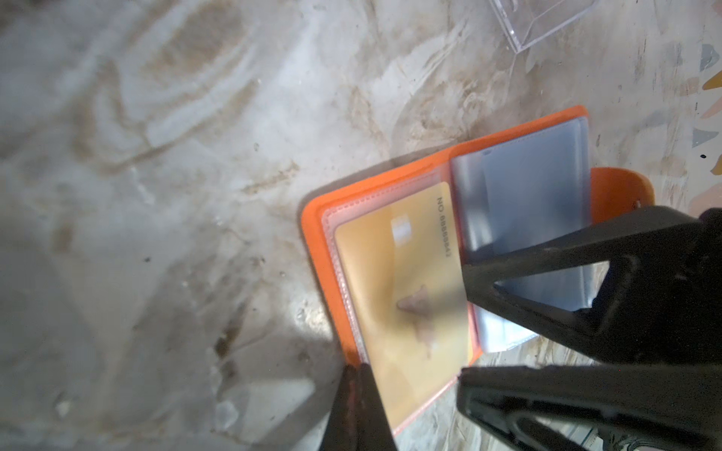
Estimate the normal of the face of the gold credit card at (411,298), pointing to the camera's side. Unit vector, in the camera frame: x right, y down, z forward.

[0.49, 0.08, -0.87]

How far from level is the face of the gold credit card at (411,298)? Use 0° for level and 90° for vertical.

3°.

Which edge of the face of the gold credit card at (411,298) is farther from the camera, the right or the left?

The right edge.

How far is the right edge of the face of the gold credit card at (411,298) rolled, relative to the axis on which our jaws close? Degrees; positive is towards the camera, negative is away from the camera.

-27

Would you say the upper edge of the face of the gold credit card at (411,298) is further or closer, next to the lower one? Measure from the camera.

Closer.

